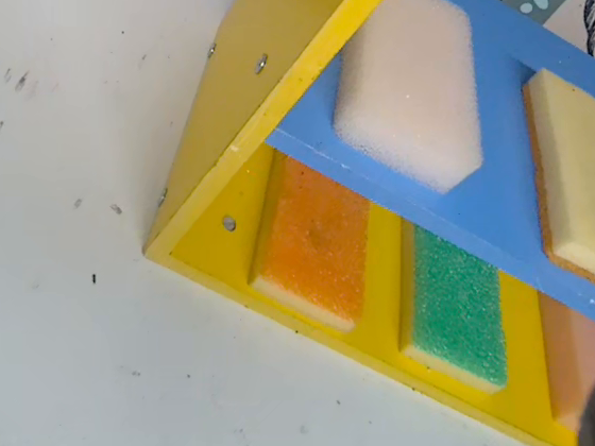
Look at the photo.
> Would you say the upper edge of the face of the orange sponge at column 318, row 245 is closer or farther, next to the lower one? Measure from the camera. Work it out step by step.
Normal (right, down, forward): x=0.47, y=-0.41, z=-0.78
Result: Farther.
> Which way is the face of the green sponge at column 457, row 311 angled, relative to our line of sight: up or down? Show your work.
Normal (right, down, forward): x=0.46, y=-0.44, z=-0.77
Result: Up.
